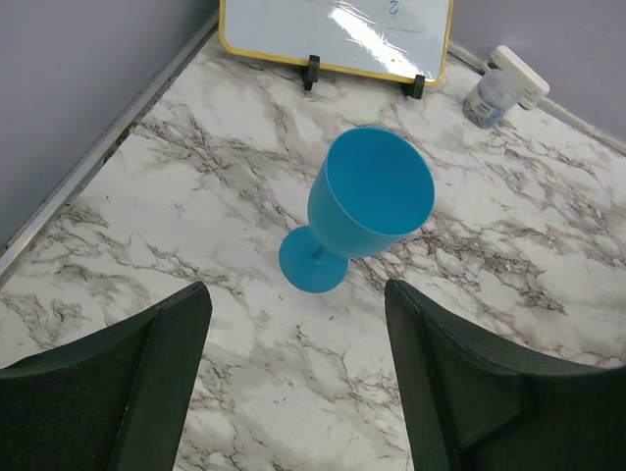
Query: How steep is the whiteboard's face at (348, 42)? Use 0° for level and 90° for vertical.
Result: 32 degrees
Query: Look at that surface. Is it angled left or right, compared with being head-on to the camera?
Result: Right
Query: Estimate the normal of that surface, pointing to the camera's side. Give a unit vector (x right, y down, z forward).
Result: x=0.26, y=0.17, z=-0.95
